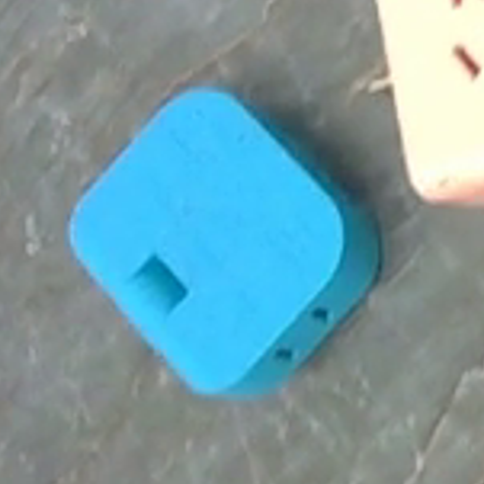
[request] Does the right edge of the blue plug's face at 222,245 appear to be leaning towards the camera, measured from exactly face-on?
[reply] yes
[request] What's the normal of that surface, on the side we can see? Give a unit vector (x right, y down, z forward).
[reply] x=-0.61, y=-0.14, z=-0.78
